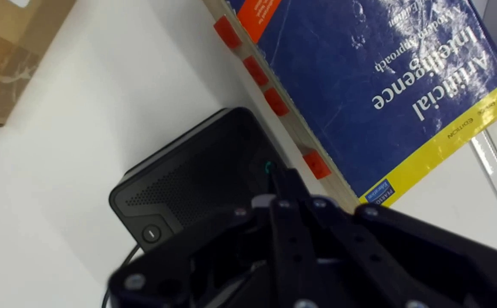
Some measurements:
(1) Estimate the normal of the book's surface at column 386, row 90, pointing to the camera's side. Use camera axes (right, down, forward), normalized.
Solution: x=0.22, y=0.09, z=-0.97
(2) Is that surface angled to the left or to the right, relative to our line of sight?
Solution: to the right
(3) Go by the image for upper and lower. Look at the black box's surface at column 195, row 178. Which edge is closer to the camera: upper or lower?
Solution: the upper edge
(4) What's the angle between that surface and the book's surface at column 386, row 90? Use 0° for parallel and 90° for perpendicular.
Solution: 1°
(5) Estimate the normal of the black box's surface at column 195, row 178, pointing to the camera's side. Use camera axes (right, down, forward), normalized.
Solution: x=0.21, y=0.07, z=-0.97
